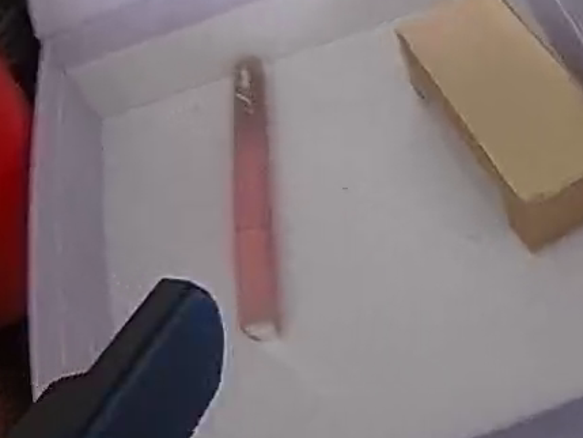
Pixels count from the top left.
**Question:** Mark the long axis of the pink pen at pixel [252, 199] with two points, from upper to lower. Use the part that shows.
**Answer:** [250, 59] and [261, 338]

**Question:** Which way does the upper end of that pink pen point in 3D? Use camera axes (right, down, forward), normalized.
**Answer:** (-0.06, -0.82, 0.57)

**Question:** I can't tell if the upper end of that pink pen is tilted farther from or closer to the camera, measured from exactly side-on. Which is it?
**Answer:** farther

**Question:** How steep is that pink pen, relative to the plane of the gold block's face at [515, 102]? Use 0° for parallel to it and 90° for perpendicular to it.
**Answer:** 1°

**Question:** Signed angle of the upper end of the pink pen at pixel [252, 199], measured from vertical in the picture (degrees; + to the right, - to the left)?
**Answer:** -2

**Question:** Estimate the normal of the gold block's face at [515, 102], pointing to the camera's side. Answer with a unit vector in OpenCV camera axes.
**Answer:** (-0.32, -0.52, -0.80)

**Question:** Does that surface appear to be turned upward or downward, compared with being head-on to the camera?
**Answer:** up

